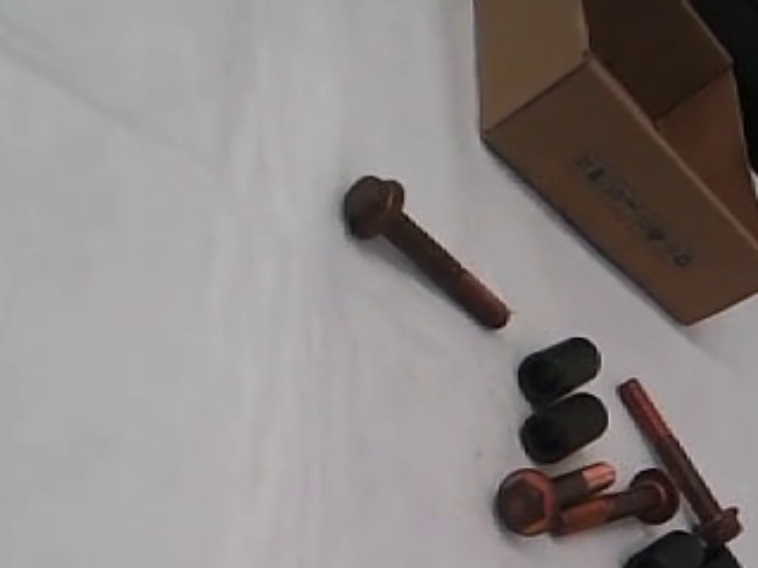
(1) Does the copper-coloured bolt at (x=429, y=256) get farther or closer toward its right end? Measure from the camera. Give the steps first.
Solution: Ends: right (x=504, y=325); left (x=351, y=186)
Axis, left to right (right, down, forward): [0.60, 0.49, 0.63]
Result: Farther
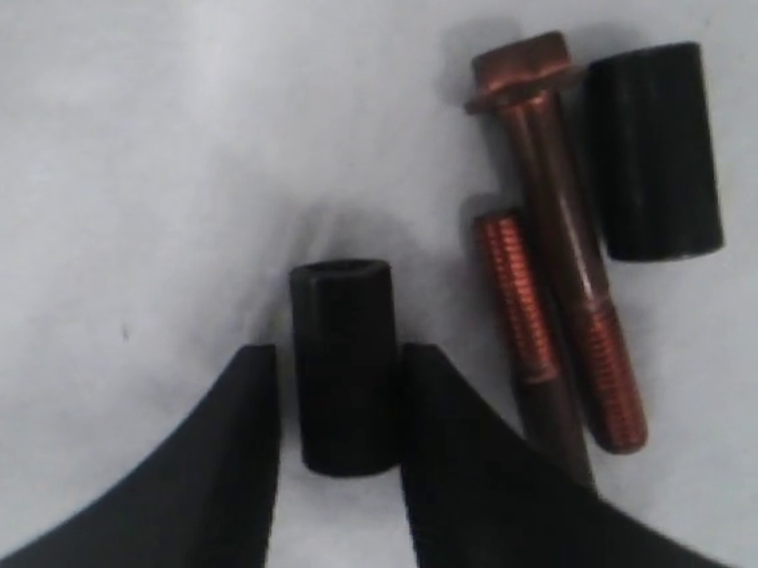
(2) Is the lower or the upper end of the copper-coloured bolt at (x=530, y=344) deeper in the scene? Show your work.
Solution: Ends: upper (x=493, y=213); lower (x=572, y=490)
Axis, lower to upper (right, down, forward): [-0.27, -0.95, -0.17]
Result: The lower end
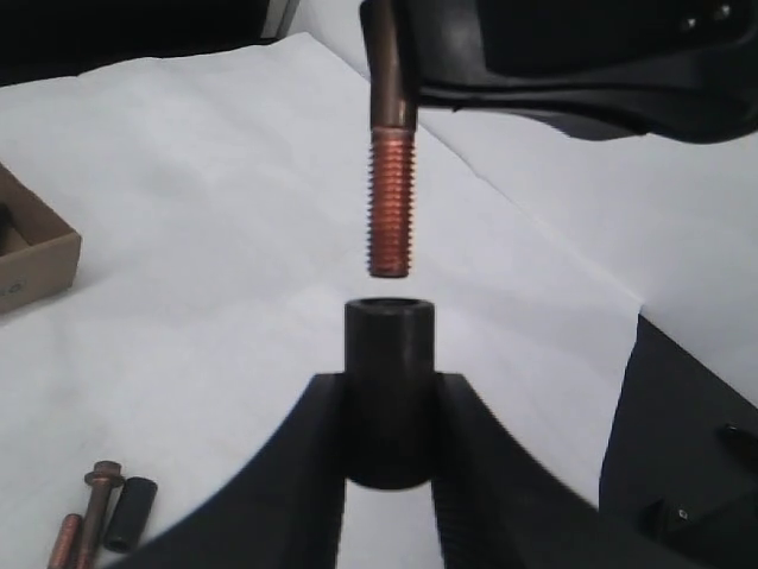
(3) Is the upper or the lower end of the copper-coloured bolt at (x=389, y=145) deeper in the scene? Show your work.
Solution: Ends: upper (x=386, y=0); lower (x=392, y=277)
Axis, lower to upper (right, down, forward): [-0.02, -0.99, 0.12]
Result: The upper end
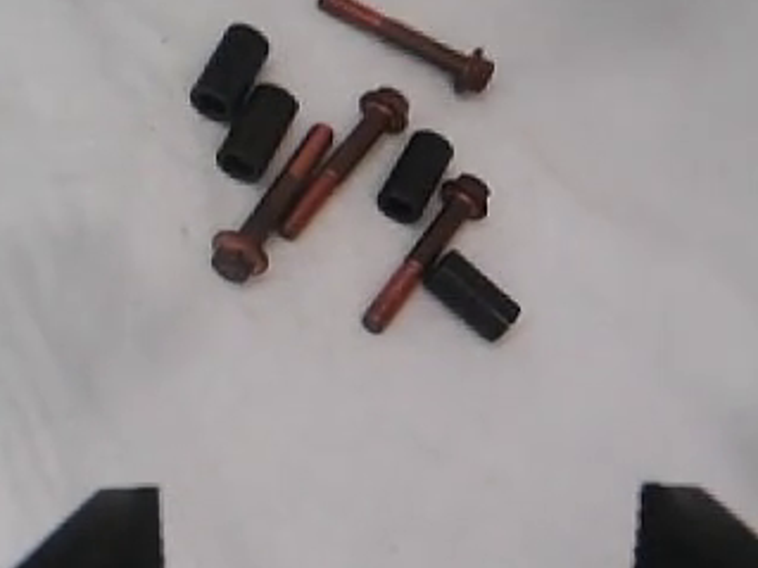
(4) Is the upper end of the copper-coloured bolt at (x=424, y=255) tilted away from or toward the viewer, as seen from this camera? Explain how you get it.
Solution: Ends: upper (x=480, y=179); lower (x=368, y=331)
Axis, lower to upper (right, down, forward): [0.54, -0.73, 0.42]
Result: Away from the viewer
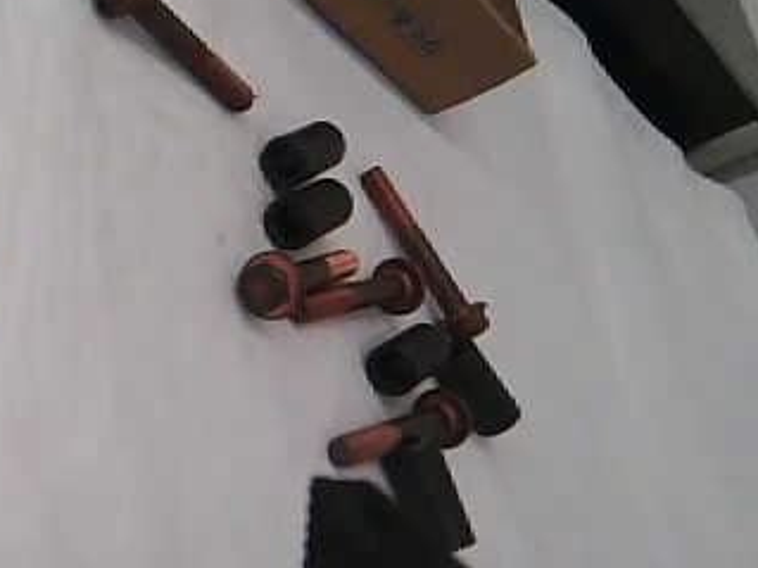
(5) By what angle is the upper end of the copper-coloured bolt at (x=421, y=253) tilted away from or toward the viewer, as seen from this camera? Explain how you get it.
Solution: Ends: upper (x=368, y=171); lower (x=476, y=337)
Axis, lower to upper (right, down, forward): [-0.53, -0.84, -0.09]
Result: 5° toward the viewer
